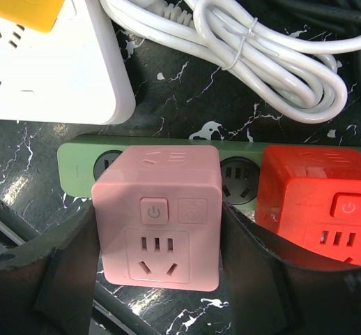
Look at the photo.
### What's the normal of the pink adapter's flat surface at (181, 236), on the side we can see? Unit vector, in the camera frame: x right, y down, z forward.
x=-0.06, y=0.34, z=-0.94

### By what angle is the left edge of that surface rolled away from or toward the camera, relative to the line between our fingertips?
Away by 7°.

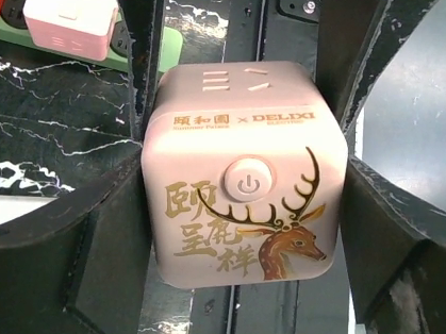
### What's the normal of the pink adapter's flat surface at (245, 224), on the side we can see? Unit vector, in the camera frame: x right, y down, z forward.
x=0.03, y=0.56, z=-0.83

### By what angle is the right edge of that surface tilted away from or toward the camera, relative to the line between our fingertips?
Away by 6°.

